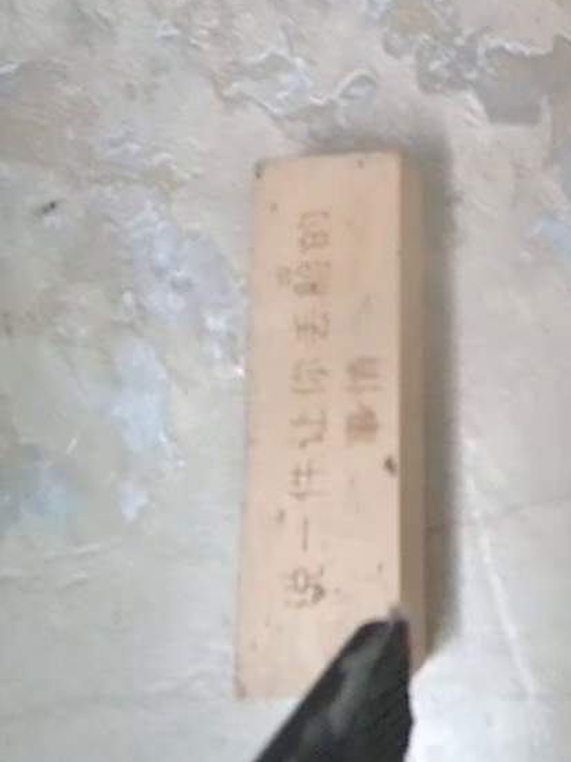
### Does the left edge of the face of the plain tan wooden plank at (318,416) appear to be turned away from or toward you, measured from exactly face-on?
Away.

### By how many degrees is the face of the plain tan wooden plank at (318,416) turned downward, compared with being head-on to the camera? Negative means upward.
0

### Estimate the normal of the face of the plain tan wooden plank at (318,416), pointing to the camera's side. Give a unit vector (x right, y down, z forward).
[-0.39, -0.03, -0.92]

